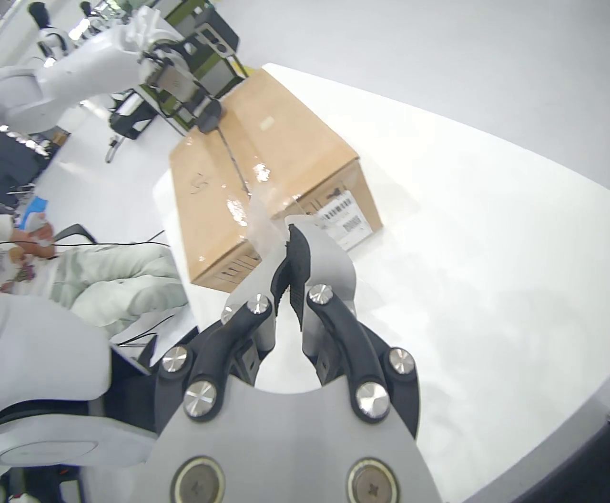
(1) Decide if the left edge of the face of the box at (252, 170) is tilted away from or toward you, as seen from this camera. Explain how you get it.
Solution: Normal (right, down, forward): x=-0.45, y=-0.32, z=-0.83
Result: Away from me
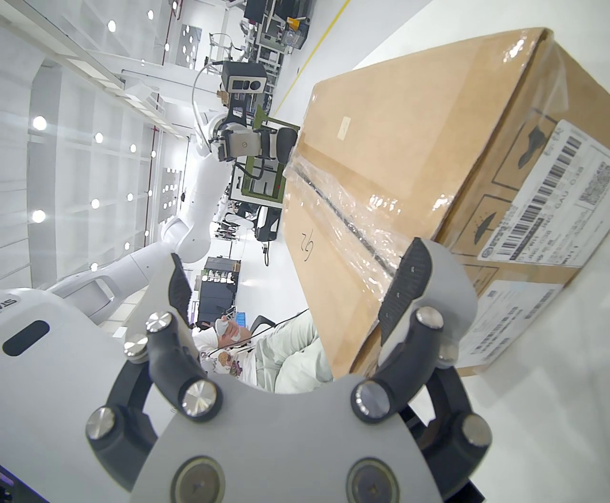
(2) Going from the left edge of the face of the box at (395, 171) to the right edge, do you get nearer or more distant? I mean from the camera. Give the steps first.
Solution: Normal (right, down, forward): x=-0.93, y=-0.09, z=-0.35
Result: Nearer
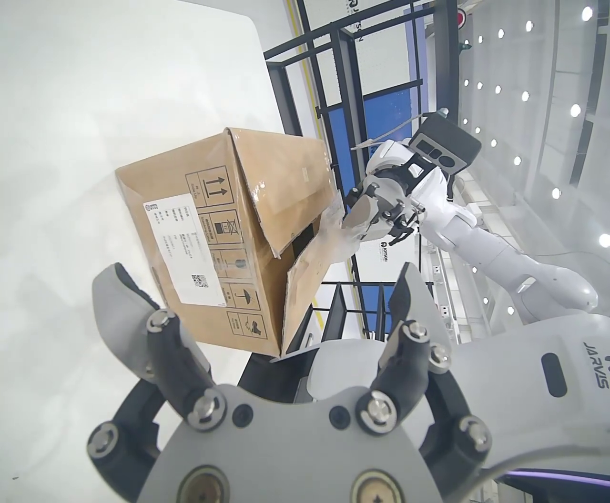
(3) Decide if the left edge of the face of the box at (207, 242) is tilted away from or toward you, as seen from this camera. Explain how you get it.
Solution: Normal (right, down, forward): x=-0.31, y=0.36, z=-0.88
Result: Away from me
